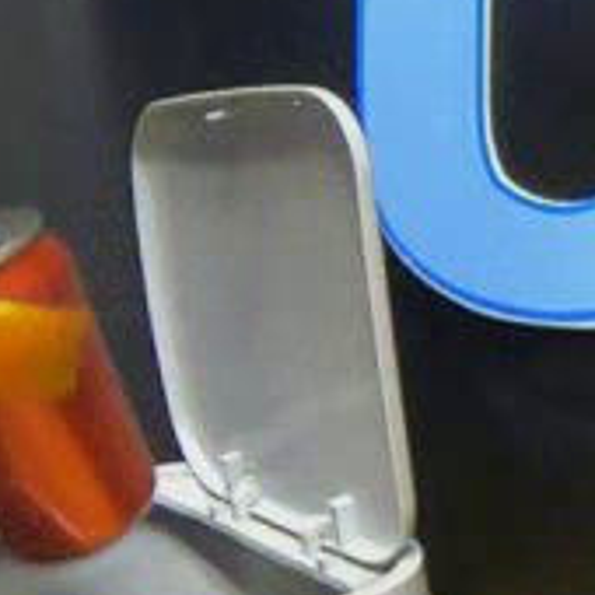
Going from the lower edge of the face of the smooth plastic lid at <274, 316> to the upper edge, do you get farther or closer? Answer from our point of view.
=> closer
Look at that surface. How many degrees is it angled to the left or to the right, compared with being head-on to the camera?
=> to the left by 60°
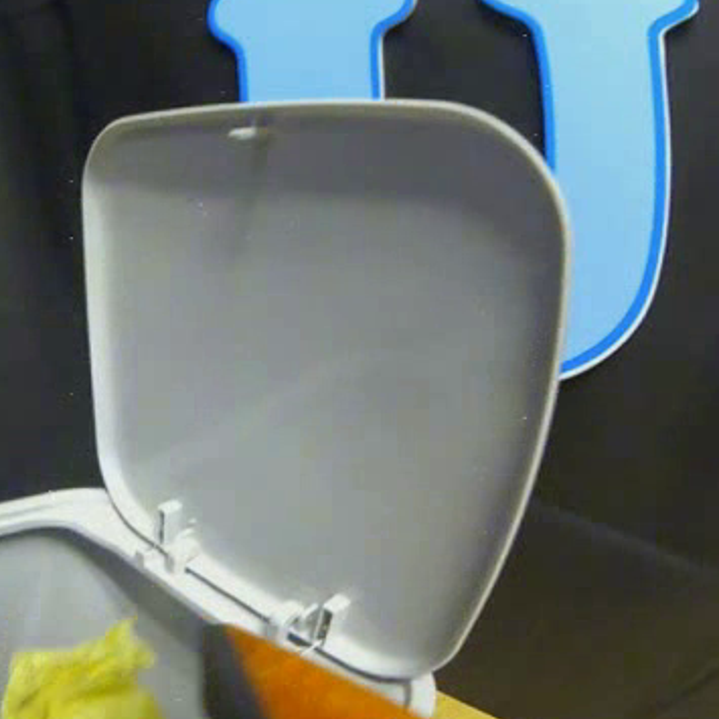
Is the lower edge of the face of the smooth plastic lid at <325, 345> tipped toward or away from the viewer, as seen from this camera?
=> away from the viewer
